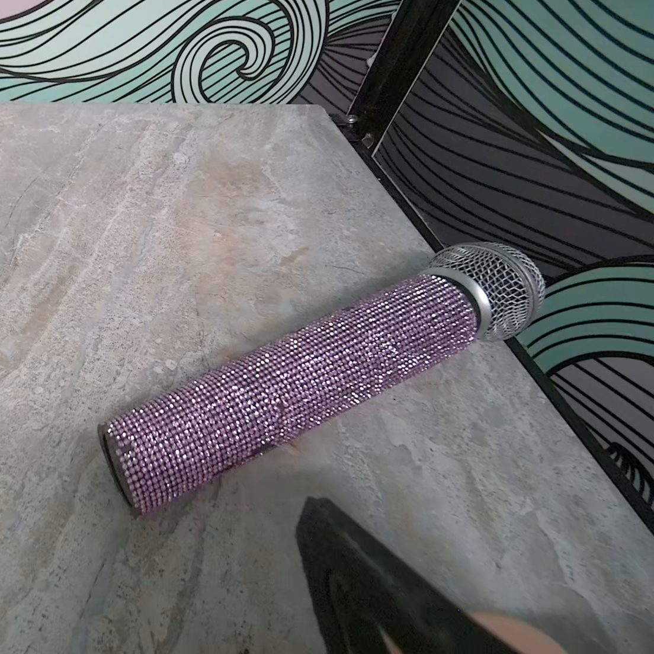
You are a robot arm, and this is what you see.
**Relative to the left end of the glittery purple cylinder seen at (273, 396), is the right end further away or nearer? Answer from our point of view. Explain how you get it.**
Ends: right (463, 292); left (117, 481)
Axis, left to right (right, down, forward): x=0.67, y=-0.38, z=0.64
Result: further away

